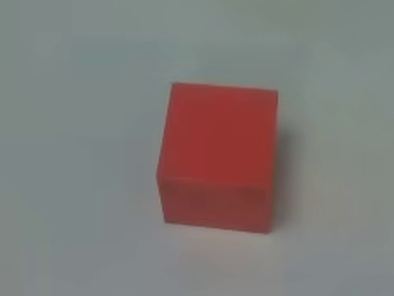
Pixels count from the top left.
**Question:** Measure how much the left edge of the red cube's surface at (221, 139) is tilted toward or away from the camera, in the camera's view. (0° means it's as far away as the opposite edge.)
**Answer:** 1° away.

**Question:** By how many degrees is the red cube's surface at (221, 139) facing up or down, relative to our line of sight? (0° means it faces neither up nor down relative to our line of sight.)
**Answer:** 27° up.

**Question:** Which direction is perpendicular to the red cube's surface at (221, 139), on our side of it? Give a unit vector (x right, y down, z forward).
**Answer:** (-0.04, -0.44, -0.90)

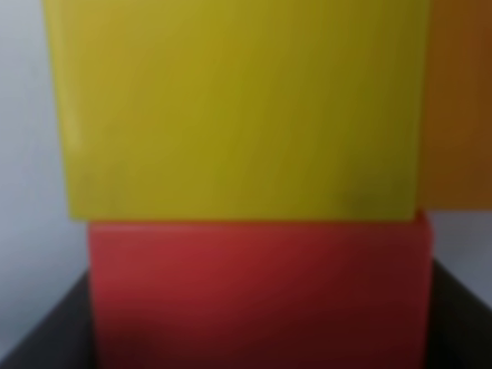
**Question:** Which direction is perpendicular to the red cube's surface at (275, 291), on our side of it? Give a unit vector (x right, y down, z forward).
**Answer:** (-0.02, 0.40, -0.92)

